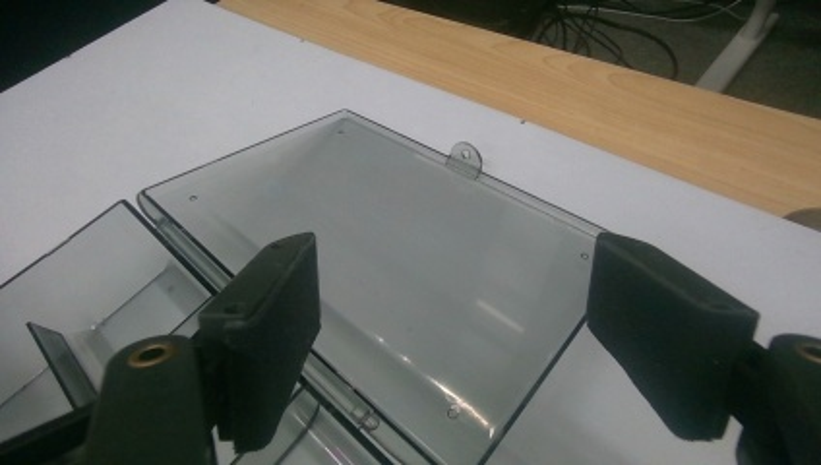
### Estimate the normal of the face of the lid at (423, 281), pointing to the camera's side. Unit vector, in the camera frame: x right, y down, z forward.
x=-0.15, y=-0.58, z=-0.80

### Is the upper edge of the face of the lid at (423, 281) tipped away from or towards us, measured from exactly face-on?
away

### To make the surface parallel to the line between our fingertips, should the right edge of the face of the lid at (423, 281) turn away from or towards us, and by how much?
turn it away from us by 9°

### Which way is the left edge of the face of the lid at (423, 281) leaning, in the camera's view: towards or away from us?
away

